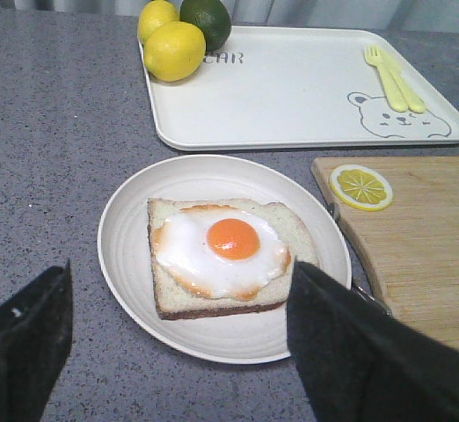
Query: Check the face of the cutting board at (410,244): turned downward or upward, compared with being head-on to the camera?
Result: upward
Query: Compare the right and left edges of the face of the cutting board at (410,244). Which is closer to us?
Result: the left edge
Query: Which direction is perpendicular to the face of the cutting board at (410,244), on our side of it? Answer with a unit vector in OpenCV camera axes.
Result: x=0.22, y=-0.65, z=-0.73
